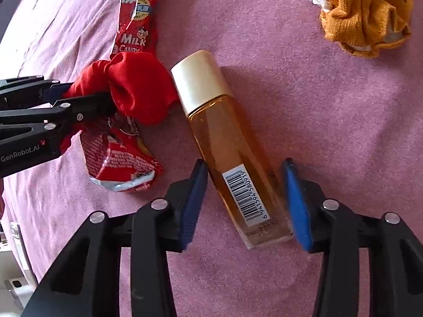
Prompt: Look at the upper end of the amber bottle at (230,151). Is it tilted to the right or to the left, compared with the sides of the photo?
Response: Left.

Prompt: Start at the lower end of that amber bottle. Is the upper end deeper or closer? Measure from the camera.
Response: Deeper.

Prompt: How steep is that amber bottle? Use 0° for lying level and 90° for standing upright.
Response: 1°.

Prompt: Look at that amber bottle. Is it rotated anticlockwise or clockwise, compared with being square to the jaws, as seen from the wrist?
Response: Anticlockwise.

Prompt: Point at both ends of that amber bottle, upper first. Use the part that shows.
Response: (191,53) and (274,245)

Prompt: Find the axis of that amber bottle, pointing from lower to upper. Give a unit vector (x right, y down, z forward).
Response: (-0.37, -0.92, 0.16)

